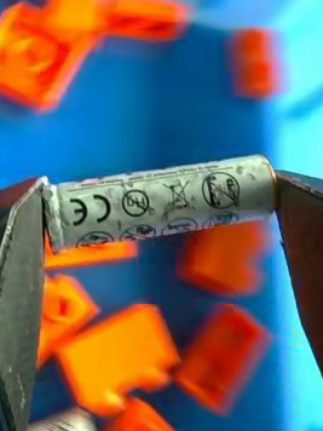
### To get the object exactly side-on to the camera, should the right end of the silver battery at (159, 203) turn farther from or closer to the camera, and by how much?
Turn it closer to the camera by 8 degrees.

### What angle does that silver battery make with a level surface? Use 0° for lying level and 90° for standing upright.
16 degrees.

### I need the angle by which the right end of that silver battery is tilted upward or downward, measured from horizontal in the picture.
Up by 9 degrees.

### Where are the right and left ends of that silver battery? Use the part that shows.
(276, 185) and (46, 220)

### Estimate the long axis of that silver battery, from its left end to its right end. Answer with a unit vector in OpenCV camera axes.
(0.98, -0.16, 0.12)

